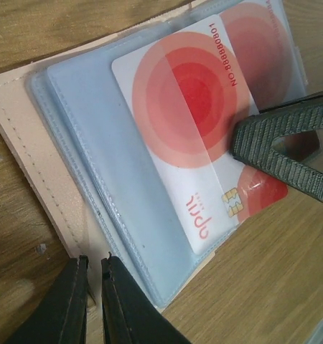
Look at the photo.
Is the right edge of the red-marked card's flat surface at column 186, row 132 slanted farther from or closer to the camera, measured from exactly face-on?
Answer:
farther from the camera
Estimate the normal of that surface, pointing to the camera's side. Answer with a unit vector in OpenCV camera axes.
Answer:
(0.60, -0.01, -0.80)
